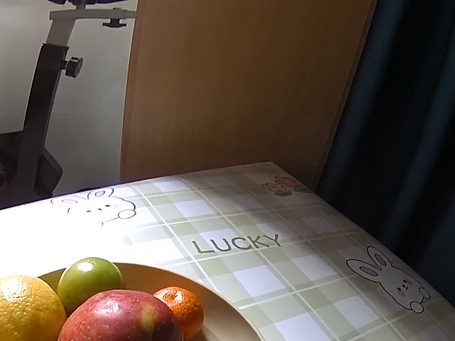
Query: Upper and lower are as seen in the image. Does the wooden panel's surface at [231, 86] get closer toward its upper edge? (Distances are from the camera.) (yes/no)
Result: Yes.
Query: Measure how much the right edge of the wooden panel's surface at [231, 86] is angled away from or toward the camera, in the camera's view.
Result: Away by 5°.
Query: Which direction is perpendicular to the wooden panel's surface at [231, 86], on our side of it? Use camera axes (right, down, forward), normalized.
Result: (0.07, 0.41, -0.91)
